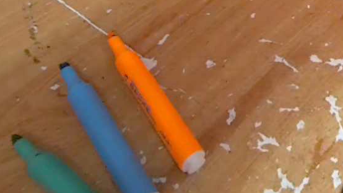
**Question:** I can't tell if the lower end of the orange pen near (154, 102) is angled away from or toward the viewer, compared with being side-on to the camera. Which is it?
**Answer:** Toward

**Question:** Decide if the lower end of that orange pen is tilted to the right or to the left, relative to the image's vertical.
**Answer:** Right

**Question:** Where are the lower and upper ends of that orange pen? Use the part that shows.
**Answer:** (198, 169) and (110, 34)

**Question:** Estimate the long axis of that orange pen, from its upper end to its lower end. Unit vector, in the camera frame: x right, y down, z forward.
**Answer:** [0.51, 0.72, -0.48]

